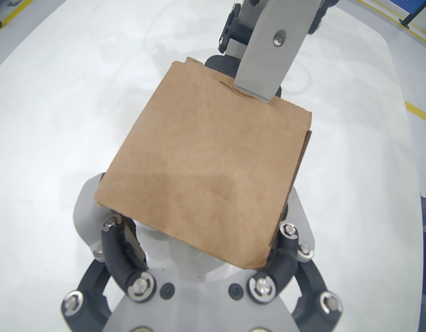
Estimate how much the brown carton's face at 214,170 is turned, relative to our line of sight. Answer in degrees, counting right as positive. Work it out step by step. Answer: Normal (right, down, forward): x=0.16, y=-0.28, z=-0.95
Result: 10
